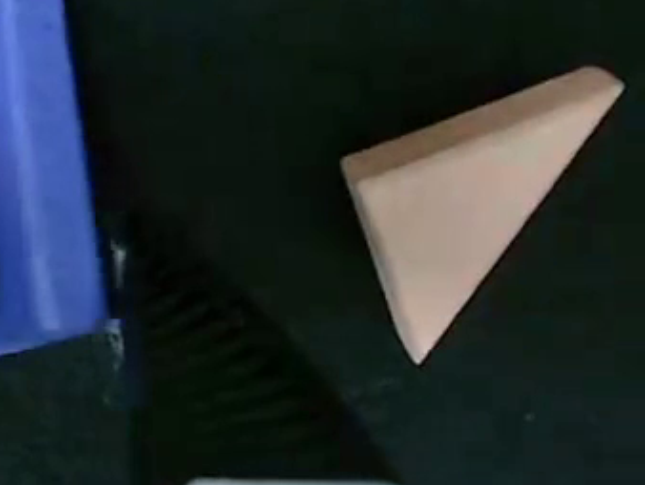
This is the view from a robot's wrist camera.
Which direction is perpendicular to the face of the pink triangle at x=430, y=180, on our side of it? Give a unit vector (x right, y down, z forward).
(0.17, 0.55, -0.82)
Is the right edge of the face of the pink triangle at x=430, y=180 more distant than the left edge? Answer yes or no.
yes
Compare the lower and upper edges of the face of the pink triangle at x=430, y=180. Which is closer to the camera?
upper
